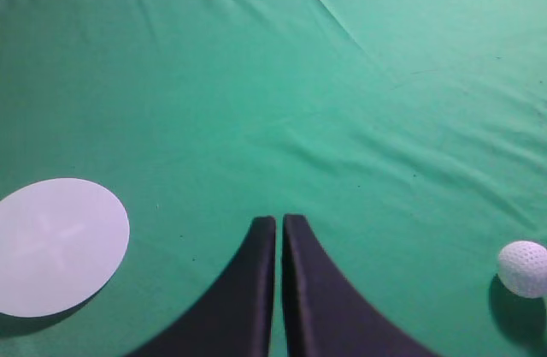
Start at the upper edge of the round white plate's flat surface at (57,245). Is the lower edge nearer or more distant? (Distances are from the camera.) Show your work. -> Normal (right, down, forward): [0.09, -0.56, -0.82]
Result: nearer
